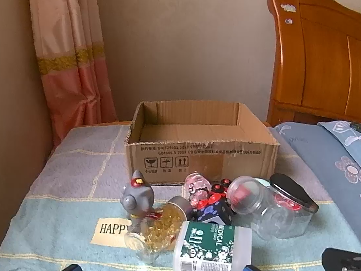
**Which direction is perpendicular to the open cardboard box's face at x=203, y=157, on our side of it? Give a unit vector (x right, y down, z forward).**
[0.08, 0.40, -0.91]

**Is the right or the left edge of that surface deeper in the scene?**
right

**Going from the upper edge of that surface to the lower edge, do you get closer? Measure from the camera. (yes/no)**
no

